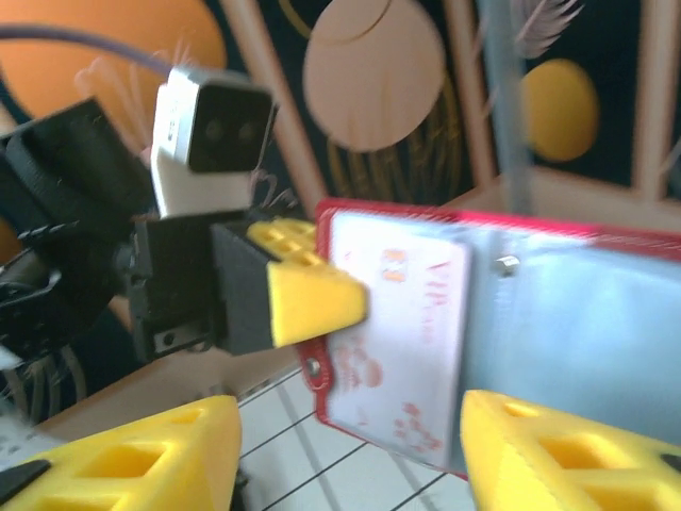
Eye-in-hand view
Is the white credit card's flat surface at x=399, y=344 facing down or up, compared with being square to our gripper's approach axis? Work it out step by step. Normal (right, down, forward): [-0.62, 0.16, -0.77]
Fingers: [0.00, -0.44, 0.90]
Result: Up.
